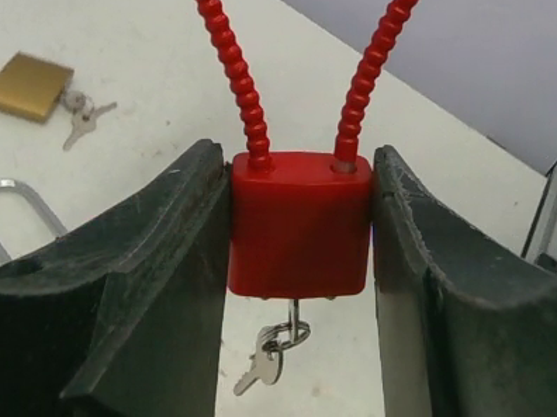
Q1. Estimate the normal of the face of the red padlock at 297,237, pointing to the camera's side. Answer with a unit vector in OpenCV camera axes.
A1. x=0.11, y=0.46, z=-0.88

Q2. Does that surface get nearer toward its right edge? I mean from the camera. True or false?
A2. false

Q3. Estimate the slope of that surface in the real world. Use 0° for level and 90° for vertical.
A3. 69 deg

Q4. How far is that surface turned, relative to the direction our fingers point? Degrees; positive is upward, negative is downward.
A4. 34

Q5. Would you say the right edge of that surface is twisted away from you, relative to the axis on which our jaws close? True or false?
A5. true

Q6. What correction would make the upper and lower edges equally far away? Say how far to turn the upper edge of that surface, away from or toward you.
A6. turn it away from me by 31 deg

